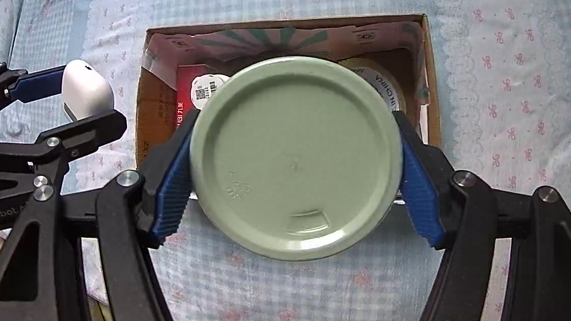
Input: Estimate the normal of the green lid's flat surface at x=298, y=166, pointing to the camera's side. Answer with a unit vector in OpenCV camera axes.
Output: x=-0.10, y=0.17, z=-0.98
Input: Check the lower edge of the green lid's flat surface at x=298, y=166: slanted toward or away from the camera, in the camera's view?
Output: Away.
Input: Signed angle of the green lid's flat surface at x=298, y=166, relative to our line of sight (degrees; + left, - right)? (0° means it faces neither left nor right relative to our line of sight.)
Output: 4
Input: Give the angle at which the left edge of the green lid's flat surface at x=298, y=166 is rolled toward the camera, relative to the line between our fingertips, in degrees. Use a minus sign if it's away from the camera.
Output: -5
